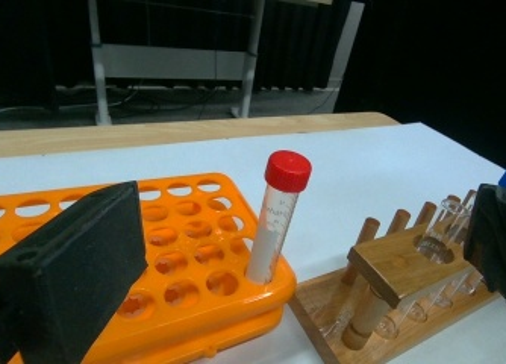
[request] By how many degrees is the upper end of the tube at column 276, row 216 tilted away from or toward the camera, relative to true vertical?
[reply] away by 2°
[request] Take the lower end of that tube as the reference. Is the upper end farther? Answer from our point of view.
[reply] no
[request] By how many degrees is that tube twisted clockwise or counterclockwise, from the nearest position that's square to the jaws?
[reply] clockwise by 13°
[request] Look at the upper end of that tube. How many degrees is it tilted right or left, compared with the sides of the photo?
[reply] right by 16°
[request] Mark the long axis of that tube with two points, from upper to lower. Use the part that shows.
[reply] column 294, row 151 and column 257, row 284
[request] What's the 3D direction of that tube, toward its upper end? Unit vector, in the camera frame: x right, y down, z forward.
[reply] (0.19, -0.84, -0.51)
